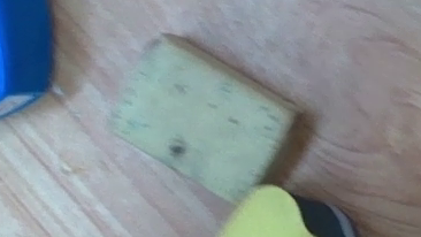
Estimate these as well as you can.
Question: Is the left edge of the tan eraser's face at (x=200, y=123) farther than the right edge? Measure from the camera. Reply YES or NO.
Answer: YES

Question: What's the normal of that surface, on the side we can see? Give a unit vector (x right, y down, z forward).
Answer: x=-0.31, y=0.02, z=-0.95

